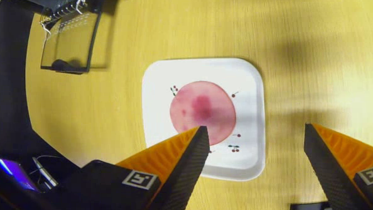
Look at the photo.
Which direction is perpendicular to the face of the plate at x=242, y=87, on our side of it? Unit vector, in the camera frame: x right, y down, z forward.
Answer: [-0.53, 0.13, -0.83]
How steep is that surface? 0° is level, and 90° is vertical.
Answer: 2 degrees
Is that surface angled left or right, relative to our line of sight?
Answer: Left
